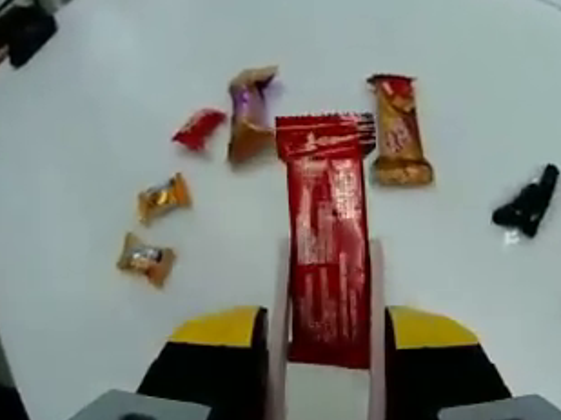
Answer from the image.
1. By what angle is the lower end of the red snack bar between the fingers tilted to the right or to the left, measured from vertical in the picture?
4 degrees right
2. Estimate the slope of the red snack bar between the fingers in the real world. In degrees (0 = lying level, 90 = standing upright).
10 degrees
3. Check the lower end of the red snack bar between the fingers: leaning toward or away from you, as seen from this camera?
Toward
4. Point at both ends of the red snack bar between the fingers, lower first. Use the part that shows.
x=336, y=370 and x=320, y=115
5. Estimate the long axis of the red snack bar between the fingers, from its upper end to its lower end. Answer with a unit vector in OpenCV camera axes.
(0.02, 0.97, -0.25)
